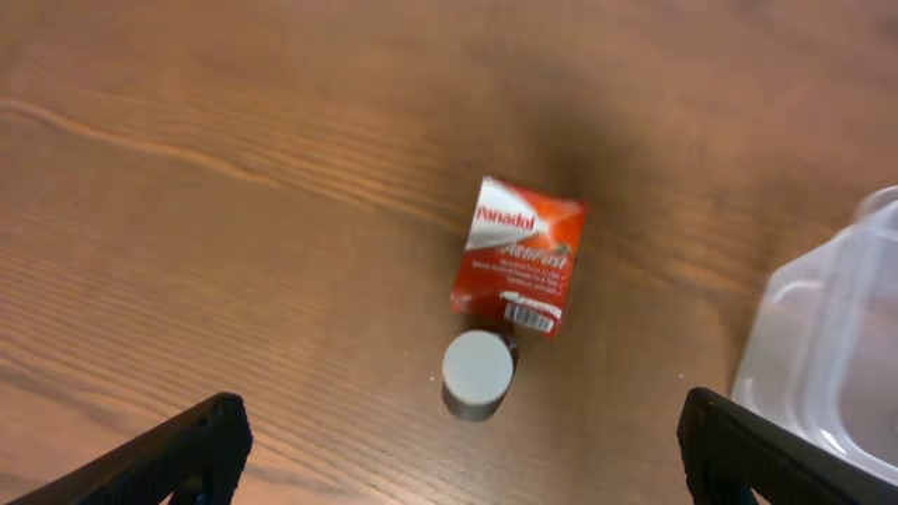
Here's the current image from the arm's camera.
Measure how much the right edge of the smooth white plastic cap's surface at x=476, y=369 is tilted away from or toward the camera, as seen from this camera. 2° toward the camera.
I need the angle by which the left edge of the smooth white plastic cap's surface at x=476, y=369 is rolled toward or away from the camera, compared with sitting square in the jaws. 5° away from the camera.
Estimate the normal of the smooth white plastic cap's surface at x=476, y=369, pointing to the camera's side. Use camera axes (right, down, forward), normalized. x=-0.09, y=-0.32, z=-0.94
